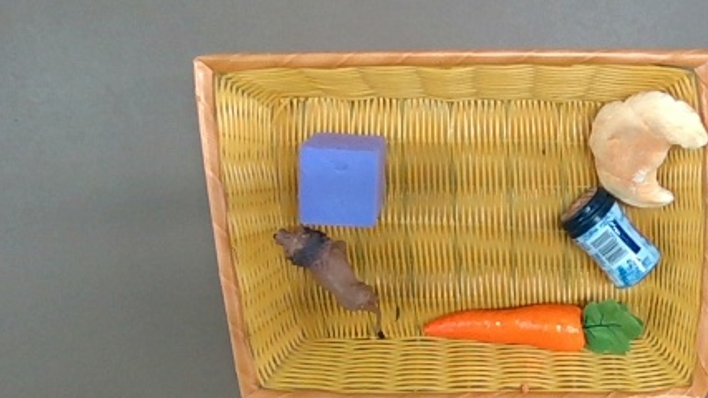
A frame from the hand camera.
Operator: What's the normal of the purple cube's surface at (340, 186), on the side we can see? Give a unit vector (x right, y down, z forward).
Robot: (-0.23, 0.19, -0.95)
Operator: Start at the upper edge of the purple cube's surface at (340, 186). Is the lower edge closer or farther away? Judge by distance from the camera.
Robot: farther away
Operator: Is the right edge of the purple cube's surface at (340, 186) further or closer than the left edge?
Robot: closer
